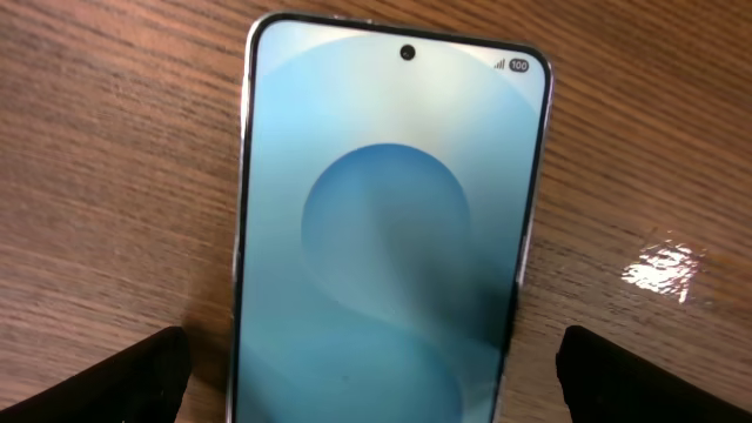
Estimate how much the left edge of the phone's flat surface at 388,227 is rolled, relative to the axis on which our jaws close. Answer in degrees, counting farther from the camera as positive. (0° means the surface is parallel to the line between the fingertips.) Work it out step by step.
Normal (right, down, forward): x=0.11, y=0.14, z=-0.98
Line between the fingertips: x=1.00, y=0.01, z=0.00
Result: -6
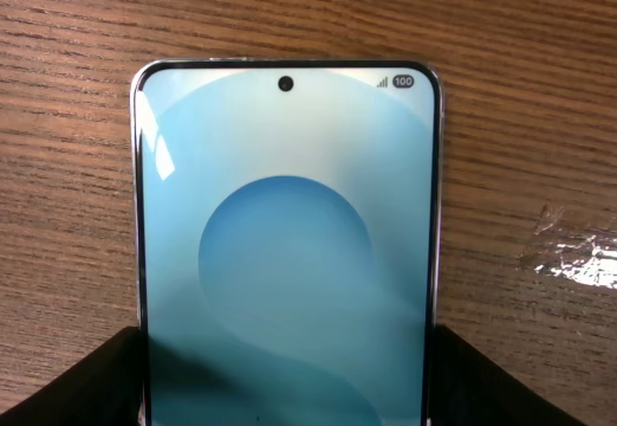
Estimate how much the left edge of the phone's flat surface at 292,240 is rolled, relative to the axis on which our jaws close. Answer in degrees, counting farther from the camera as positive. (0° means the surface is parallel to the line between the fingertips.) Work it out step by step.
Normal (right, down, forward): x=0.07, y=0.09, z=-0.99
Line between the fingertips: x=1.00, y=0.01, z=0.06
Result: -1
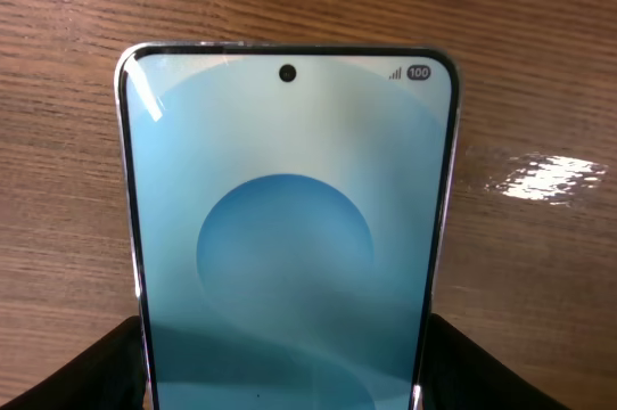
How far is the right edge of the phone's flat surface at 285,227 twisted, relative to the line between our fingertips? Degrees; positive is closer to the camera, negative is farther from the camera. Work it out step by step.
Normal (right, down, forward): x=0.08, y=0.28, z=-0.96
Line between the fingertips: x=1.00, y=0.01, z=0.07
Result: -1
